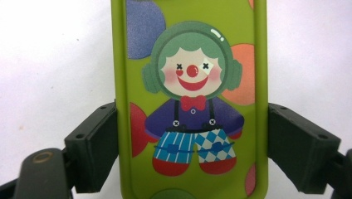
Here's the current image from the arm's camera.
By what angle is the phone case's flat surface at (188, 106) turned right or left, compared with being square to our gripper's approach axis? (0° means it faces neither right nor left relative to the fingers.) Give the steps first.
Normal (right, down, forward): [0.02, 0.05, -1.00]
Fingers: [0.00, -0.30, 0.95]
Result: 1 degree right.
